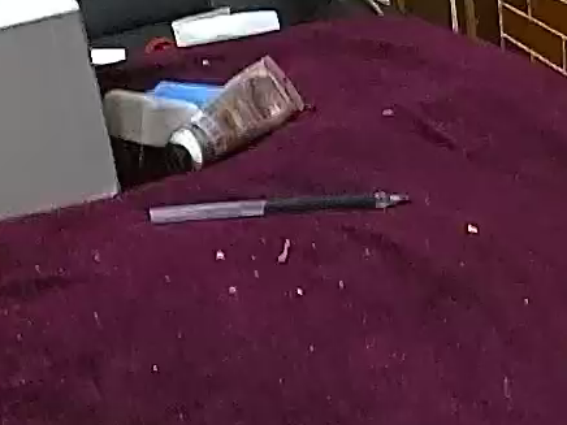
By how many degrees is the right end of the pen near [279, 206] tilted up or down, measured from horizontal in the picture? Up by 4 deg.
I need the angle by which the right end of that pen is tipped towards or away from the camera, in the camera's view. Away from the camera by 5 deg.
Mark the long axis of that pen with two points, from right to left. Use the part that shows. [407, 199] and [149, 216]
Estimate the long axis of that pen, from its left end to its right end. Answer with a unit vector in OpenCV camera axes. (0.99, -0.09, 0.08)
